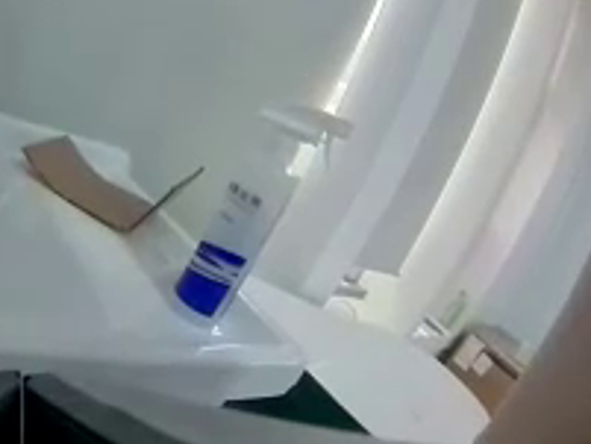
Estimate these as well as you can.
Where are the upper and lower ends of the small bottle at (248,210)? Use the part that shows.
(300,102) and (191,312)
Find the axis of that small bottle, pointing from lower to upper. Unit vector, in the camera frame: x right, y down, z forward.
(0.47, -0.88, -0.10)
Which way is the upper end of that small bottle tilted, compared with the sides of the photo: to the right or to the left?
Right.
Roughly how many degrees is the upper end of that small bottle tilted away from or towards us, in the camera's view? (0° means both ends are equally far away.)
Towards by 7 degrees.
